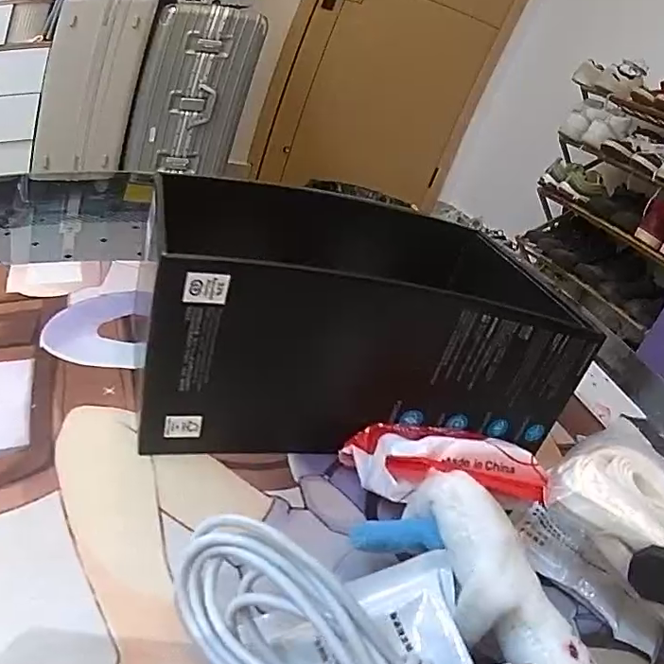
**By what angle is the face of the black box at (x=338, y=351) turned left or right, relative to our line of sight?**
19 deg right

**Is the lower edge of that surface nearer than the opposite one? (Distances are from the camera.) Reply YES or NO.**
NO

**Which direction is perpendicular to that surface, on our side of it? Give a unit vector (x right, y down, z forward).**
[0.28, 0.48, -0.83]

